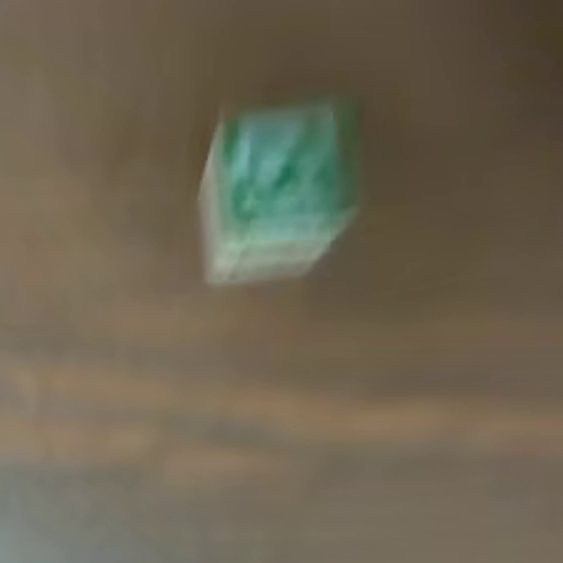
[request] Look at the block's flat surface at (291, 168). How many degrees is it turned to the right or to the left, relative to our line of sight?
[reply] right by 11 deg
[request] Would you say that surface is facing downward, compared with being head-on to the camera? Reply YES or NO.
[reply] NO
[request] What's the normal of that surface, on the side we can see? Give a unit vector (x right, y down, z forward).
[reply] (0.18, -0.17, -0.97)
